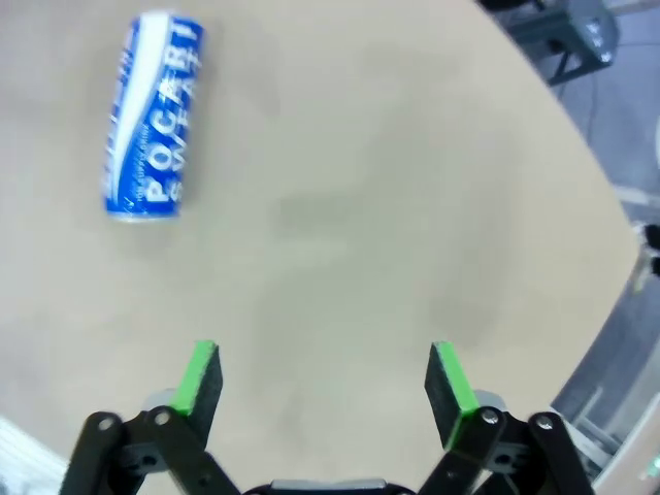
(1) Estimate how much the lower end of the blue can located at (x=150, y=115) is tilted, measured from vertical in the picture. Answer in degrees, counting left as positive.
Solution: 8
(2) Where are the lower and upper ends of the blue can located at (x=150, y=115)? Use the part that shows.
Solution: (x=141, y=220) and (x=169, y=12)
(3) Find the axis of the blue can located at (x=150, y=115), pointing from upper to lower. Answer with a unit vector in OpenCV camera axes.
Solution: (-0.12, 0.97, 0.20)
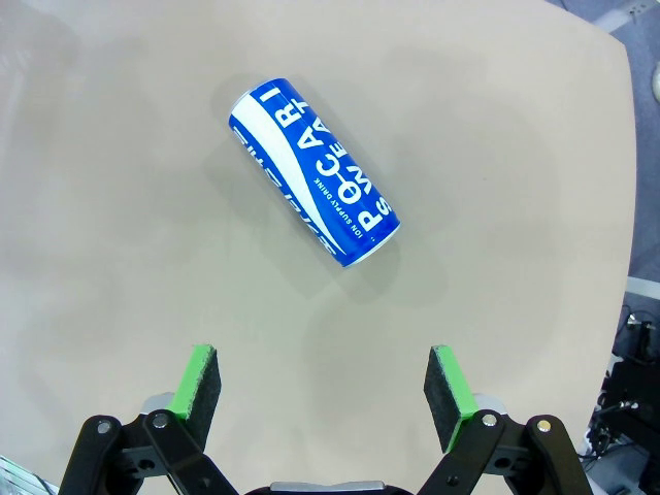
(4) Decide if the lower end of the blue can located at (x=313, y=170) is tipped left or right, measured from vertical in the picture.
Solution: Right
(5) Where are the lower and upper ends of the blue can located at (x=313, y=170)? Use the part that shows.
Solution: (x=373, y=252) and (x=251, y=89)
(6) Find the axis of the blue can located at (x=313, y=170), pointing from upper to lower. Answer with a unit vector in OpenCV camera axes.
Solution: (0.59, 0.80, 0.07)
